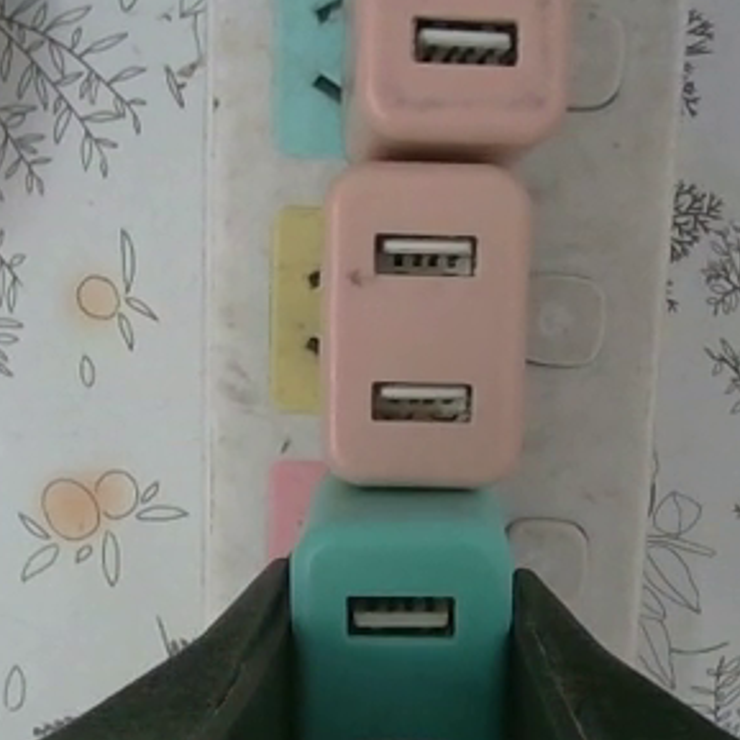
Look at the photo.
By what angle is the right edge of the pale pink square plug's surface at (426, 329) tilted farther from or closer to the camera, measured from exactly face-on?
2° closer

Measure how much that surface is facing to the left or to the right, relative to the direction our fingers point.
3° left

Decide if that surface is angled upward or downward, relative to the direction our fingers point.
Up

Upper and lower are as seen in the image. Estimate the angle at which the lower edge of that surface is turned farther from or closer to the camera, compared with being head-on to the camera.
3° farther

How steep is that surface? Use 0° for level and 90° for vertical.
4°

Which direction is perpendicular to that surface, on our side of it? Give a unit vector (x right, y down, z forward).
x=-0.09, y=0.09, z=-0.99

